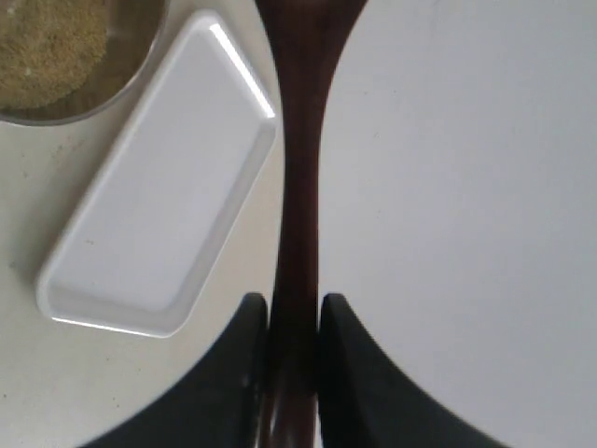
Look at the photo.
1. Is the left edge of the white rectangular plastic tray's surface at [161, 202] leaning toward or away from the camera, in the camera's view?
toward the camera
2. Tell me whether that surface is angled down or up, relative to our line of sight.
down
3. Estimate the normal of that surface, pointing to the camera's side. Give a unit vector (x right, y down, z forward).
[0.87, 0.32, -0.38]
